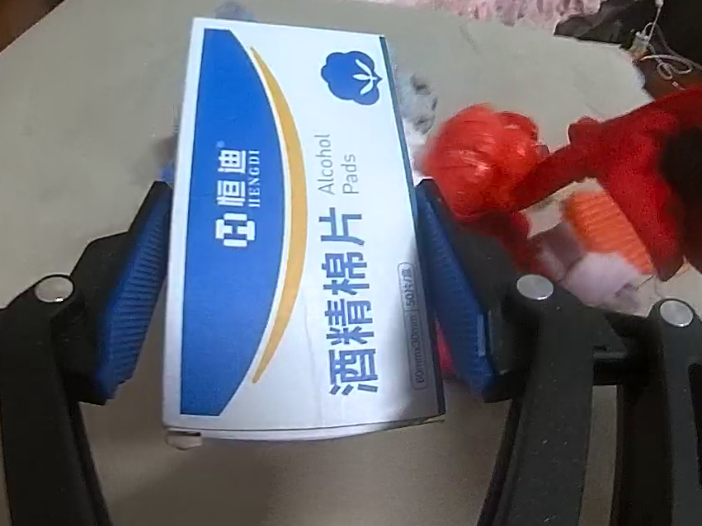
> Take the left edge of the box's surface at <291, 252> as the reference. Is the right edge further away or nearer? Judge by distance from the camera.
Further away
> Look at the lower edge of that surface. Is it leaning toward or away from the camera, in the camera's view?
Toward
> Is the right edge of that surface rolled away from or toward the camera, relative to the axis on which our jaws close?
Away
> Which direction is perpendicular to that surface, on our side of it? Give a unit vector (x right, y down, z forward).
x=0.28, y=-0.28, z=-0.92
